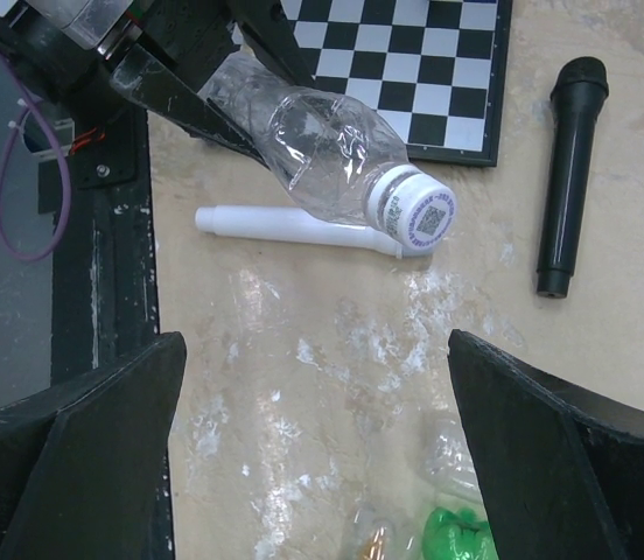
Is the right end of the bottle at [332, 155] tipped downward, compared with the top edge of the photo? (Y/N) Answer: Y
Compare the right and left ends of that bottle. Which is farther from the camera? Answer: The left end.
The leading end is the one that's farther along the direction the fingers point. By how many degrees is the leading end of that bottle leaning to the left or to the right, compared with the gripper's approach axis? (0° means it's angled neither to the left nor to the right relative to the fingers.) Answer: To the left by 37 deg.
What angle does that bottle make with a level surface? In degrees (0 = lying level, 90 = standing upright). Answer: 16 deg.
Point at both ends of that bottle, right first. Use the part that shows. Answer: [443, 235] and [213, 69]
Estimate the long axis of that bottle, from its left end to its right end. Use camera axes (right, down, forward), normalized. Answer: x=0.61, y=0.59, z=-0.53
